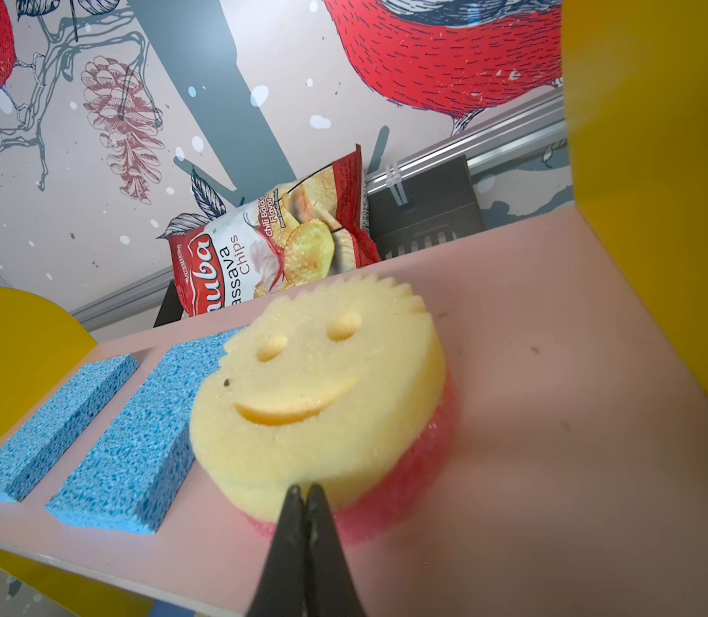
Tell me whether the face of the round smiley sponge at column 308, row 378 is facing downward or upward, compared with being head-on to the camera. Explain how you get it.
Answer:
Normal (right, down, forward): [-0.30, -0.78, -0.54]
Result: Upward.
